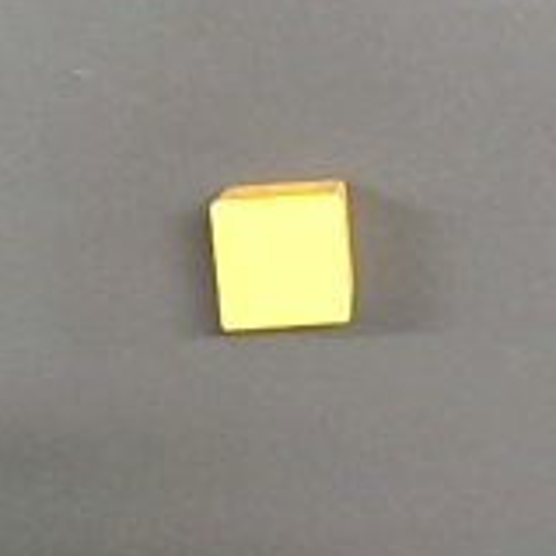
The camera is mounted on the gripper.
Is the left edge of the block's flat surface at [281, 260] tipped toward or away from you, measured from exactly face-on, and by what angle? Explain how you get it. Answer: Normal (right, down, forward): [-0.04, 0.13, -0.99]
Result: 2° away
